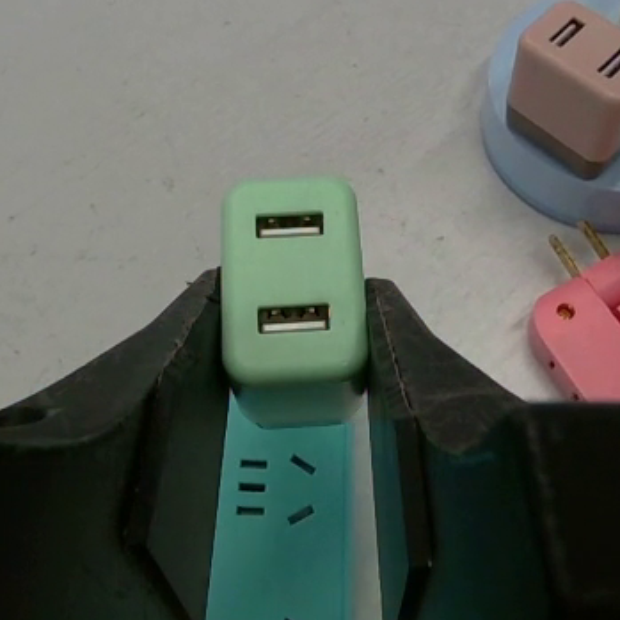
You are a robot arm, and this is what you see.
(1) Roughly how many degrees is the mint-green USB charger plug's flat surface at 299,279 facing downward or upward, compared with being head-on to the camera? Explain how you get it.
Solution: Normal (right, down, forward): (-0.02, -0.33, -0.94)
Result: 22° up
